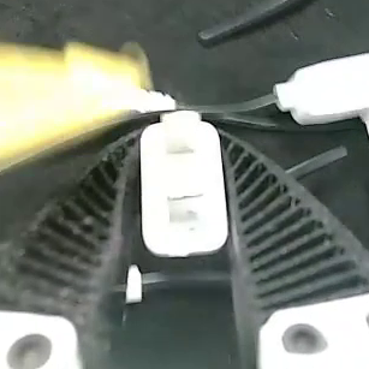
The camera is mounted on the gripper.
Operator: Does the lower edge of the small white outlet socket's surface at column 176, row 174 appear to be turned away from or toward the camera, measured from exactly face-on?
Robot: Toward.
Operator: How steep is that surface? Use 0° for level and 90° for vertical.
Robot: 7 deg.
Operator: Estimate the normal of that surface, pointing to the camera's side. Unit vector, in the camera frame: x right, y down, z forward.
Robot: x=0.00, y=-0.17, z=-0.99
